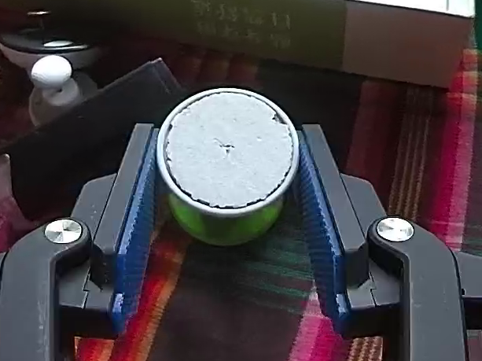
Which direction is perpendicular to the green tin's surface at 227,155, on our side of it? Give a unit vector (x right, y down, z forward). [-0.02, -0.42, -0.91]
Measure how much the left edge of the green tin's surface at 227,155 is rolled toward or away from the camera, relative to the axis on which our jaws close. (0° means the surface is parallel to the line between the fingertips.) 3 degrees away from the camera
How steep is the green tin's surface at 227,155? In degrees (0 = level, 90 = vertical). 6 degrees
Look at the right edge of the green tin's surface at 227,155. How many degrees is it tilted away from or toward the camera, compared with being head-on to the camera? 3 degrees toward the camera
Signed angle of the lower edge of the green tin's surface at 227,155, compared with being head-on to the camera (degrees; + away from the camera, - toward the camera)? -28
